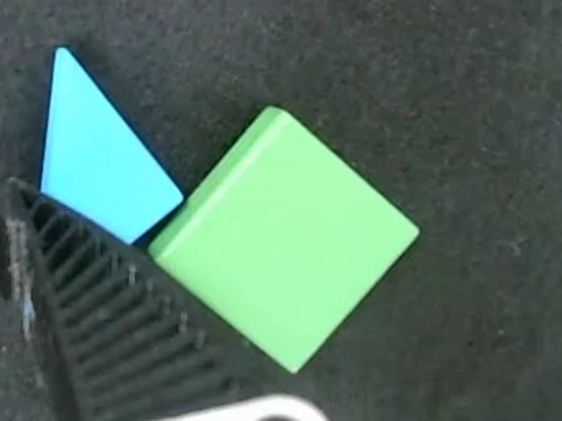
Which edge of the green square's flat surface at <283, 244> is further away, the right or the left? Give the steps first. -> Normal (right, down, forward): x=0.35, y=0.24, z=-0.91
Result: Right.
